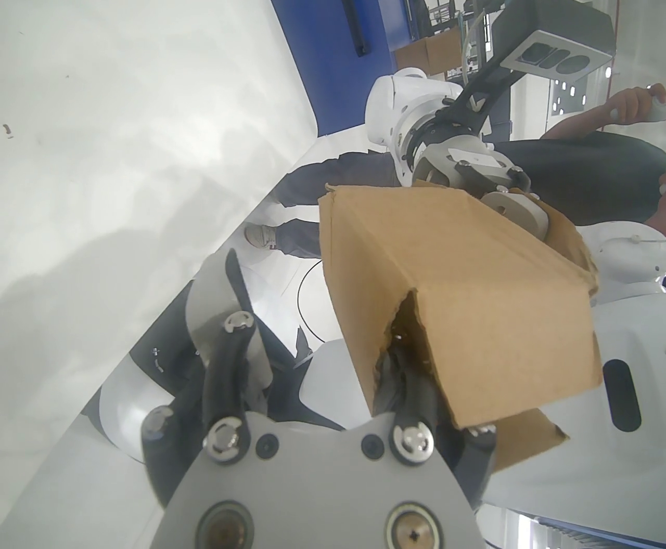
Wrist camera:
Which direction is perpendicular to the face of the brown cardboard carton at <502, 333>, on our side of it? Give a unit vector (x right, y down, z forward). (0.19, -0.11, -0.97)
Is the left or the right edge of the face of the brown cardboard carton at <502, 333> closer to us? The left edge
